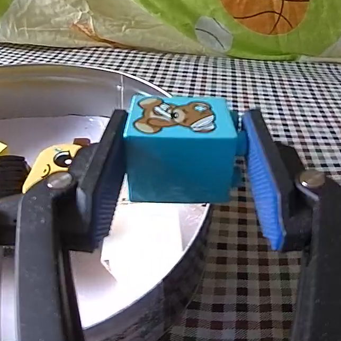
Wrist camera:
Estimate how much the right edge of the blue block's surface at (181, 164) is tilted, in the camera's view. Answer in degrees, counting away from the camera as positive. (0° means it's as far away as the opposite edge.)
2
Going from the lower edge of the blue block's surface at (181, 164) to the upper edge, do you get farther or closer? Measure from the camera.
closer
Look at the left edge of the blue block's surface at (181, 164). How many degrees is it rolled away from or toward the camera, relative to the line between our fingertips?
toward by 2°
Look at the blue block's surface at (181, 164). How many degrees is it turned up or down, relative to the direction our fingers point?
down by 1°
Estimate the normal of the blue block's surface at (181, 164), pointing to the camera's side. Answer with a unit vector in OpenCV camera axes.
[0.00, 0.65, -0.76]
